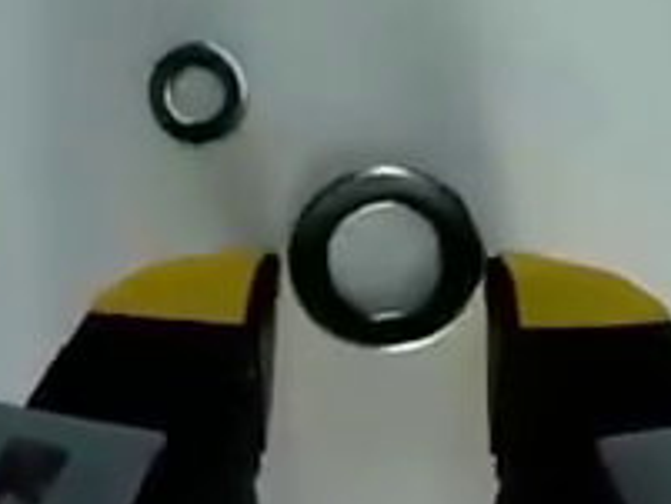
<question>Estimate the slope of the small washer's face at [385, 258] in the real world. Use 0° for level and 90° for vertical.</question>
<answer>0 deg</answer>
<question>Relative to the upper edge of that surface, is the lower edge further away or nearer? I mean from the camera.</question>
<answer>Further away</answer>
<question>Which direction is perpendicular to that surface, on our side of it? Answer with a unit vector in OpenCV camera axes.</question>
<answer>(-0.03, 0.15, -0.99)</answer>
